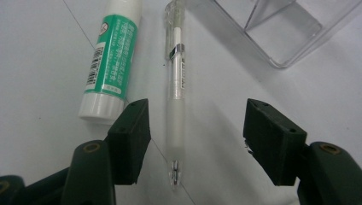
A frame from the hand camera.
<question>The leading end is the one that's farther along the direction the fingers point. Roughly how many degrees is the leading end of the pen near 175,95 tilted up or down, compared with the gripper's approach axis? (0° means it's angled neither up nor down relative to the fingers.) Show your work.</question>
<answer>Ends: upper 175,0; lower 176,188
Axis, lower to upper (right, down, forward): x=-0.01, y=-0.98, z=0.20
Fingers: x=-0.01, y=-0.31, z=0.95
Result: up by 60 deg</answer>
